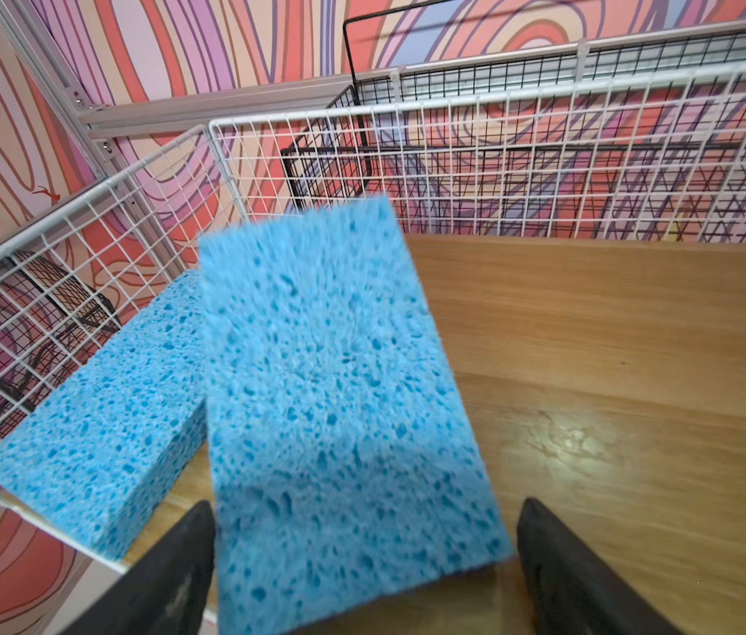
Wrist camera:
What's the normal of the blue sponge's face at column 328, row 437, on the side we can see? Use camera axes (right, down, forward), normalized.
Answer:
[0.07, -0.37, -0.93]
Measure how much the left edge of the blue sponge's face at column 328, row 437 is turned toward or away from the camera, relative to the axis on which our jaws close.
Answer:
toward by 2 degrees
